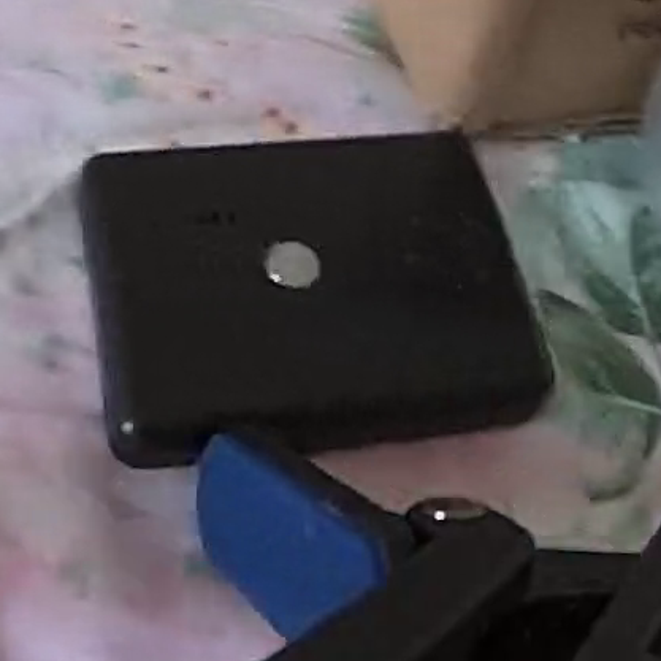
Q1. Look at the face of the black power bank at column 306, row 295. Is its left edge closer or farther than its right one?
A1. Closer

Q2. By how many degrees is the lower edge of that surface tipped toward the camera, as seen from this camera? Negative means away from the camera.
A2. 34

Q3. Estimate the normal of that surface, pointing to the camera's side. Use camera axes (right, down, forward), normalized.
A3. x=0.24, y=-0.52, z=-0.82

